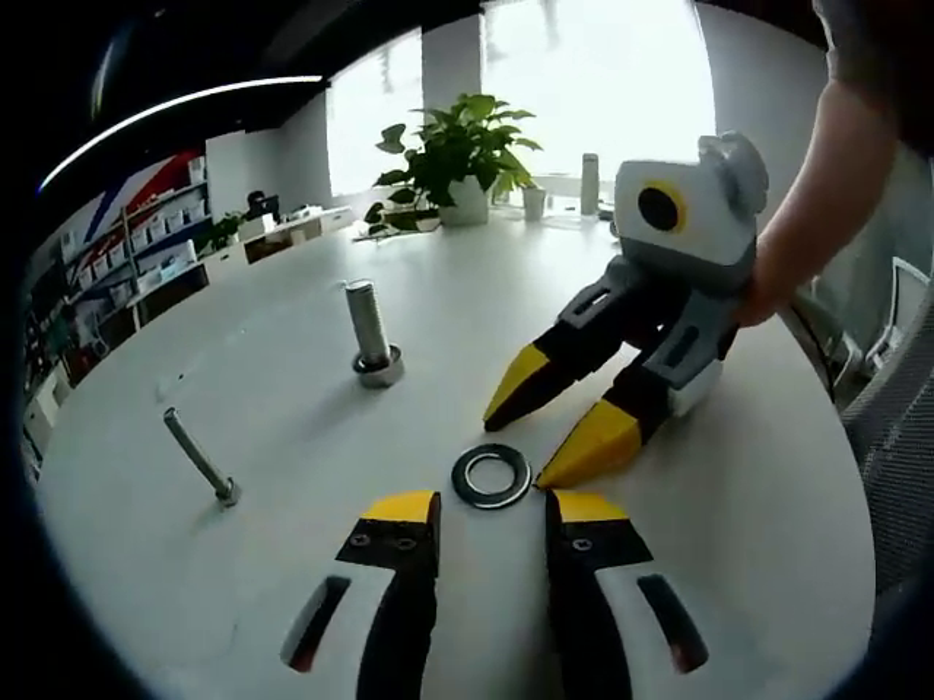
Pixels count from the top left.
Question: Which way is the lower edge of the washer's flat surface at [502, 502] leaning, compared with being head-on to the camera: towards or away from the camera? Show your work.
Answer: Normal (right, down, forward): [-0.09, -0.83, -0.55]
Result: towards

